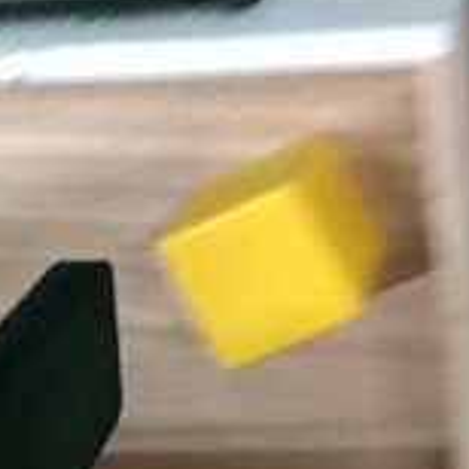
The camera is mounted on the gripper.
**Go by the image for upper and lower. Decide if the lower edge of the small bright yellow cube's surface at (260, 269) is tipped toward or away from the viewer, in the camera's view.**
away

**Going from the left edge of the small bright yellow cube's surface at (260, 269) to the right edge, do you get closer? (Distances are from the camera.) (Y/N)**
Y

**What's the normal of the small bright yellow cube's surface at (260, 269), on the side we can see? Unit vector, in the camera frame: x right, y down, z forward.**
[-0.21, 0.49, -0.85]

